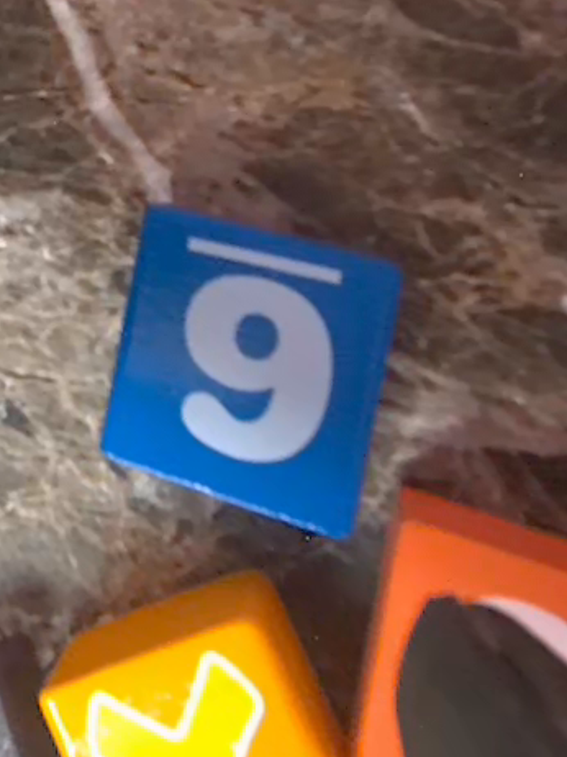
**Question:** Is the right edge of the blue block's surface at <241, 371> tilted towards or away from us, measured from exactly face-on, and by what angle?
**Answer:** 5° towards.

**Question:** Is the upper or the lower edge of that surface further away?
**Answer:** Lower.

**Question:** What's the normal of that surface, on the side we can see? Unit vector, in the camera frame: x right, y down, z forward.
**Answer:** x=-0.06, y=0.16, z=-0.99

